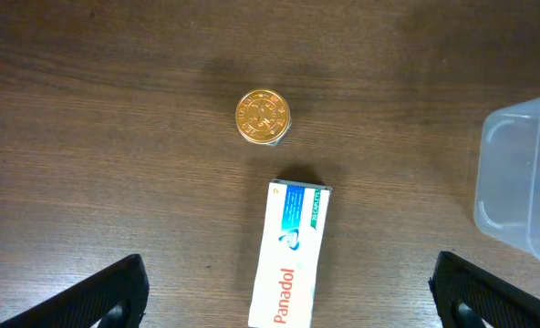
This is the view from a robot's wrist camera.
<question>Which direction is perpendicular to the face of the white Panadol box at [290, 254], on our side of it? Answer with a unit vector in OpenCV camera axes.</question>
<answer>(-0.01, 0.02, -1.00)</answer>
